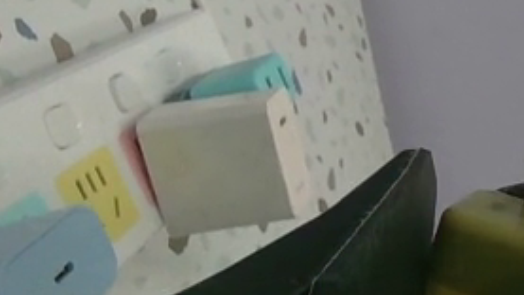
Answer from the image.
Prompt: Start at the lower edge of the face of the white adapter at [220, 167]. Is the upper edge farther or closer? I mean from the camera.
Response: closer

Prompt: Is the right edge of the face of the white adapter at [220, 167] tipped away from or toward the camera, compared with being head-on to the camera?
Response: toward the camera

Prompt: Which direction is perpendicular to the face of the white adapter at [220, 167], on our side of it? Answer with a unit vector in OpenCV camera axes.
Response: x=-0.32, y=0.36, z=-0.88

